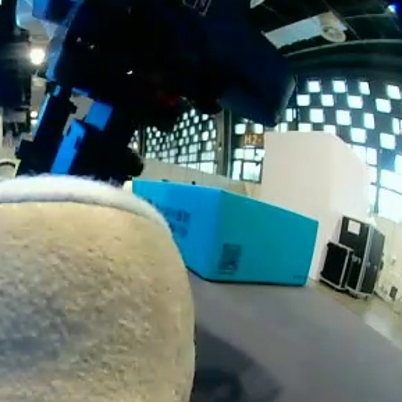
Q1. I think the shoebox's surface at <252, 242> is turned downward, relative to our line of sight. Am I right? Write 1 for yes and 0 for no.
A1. 1

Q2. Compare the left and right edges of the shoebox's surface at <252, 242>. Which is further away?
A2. the right edge

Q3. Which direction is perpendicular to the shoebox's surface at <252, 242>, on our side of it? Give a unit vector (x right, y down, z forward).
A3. [0.57, 0.12, -0.82]

